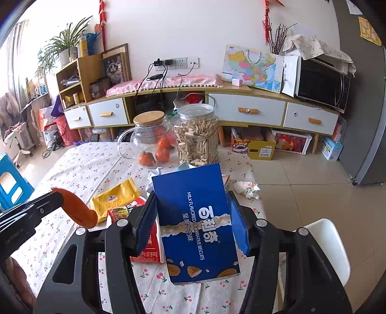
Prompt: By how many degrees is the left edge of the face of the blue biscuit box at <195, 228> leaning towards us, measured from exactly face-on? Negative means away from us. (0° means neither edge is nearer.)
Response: -6

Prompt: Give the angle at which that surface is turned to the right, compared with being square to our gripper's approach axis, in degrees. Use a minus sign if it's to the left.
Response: -9

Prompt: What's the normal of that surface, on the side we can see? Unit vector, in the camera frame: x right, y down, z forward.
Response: x=-0.12, y=-0.33, z=-0.94

